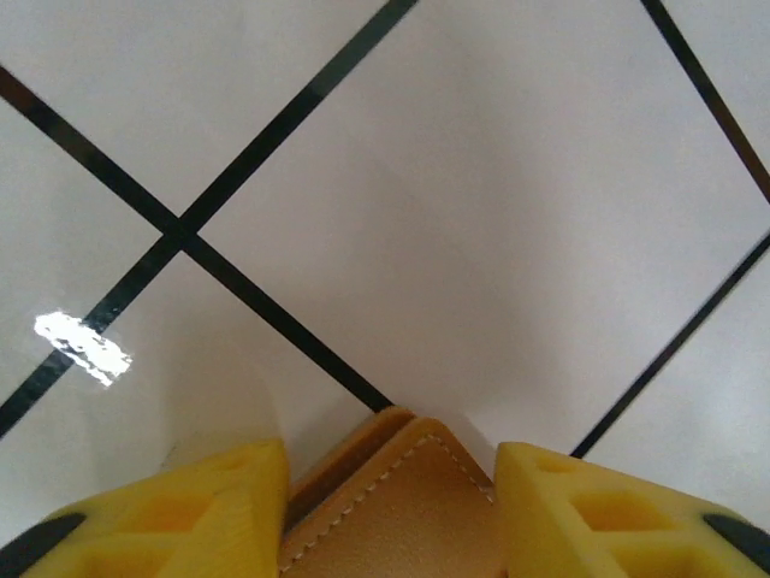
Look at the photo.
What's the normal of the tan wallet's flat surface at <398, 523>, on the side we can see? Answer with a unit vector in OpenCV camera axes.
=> (0.28, 0.06, -0.96)
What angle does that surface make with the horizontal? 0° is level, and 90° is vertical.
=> 6°
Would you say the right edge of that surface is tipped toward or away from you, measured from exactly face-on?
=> away
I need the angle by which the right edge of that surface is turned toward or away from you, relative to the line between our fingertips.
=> away by 16°
